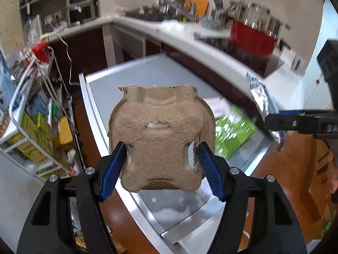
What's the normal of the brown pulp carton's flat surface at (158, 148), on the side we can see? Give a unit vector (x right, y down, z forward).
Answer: (-0.01, -0.08, -1.00)
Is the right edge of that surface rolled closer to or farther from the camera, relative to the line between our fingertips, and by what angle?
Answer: closer by 4 deg
